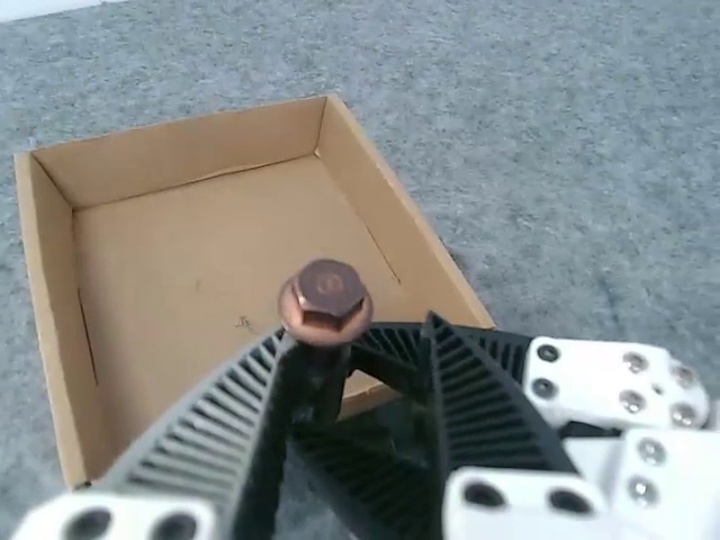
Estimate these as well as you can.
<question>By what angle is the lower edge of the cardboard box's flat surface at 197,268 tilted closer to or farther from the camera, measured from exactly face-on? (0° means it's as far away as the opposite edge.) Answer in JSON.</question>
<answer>{"direction": "closer", "degrees": 33}</answer>
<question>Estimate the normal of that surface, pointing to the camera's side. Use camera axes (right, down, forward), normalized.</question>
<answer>(0.10, -0.54, -0.84)</answer>
